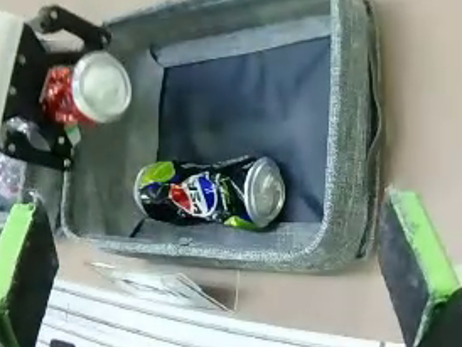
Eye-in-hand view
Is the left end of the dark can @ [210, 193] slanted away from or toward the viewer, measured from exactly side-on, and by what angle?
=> Away by 34 degrees
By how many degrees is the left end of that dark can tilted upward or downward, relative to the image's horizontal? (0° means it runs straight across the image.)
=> Down by 3 degrees
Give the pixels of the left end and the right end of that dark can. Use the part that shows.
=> [135, 197] and [284, 189]
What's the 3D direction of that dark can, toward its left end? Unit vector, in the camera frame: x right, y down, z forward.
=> [-0.85, 0.07, 0.52]
